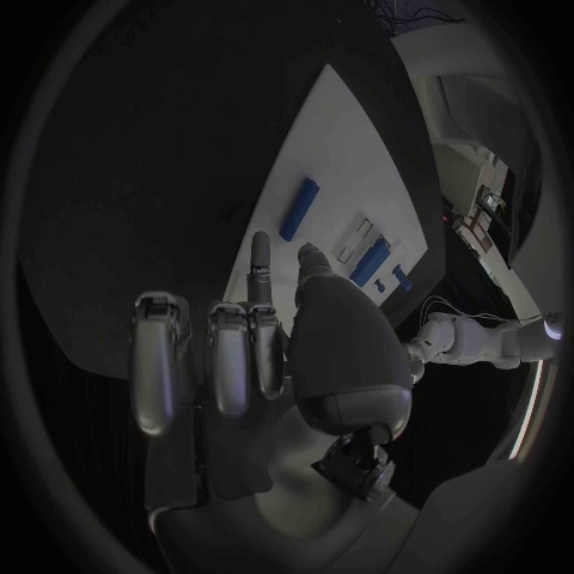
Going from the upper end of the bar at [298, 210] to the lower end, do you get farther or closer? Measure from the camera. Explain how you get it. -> Ends: lower [283, 238]; upper [313, 181]
Axis, upper to lower (right, down, forward): (-0.52, 0.70, 0.50)
Result: farther
